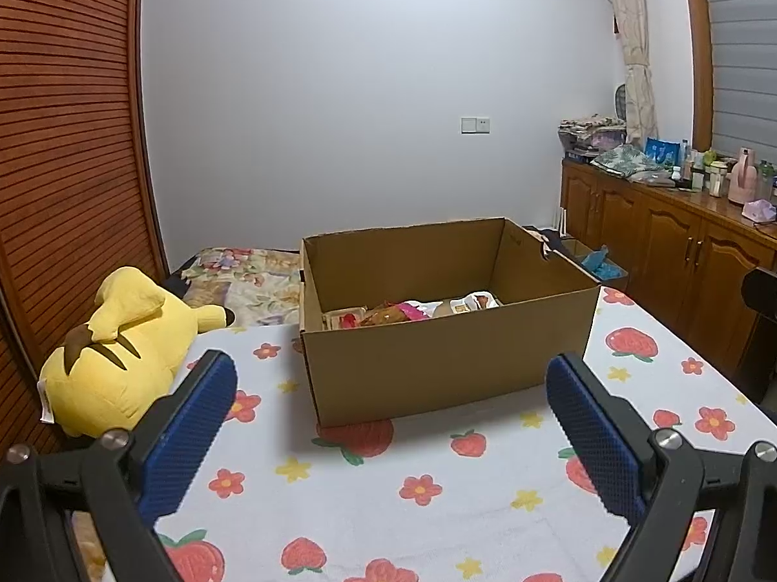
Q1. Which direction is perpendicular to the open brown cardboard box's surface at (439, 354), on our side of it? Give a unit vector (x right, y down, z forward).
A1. x=0.20, y=0.50, z=-0.84

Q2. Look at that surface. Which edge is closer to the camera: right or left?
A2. The left edge

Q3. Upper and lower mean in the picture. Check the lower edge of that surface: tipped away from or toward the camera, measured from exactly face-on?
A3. Away from the camera

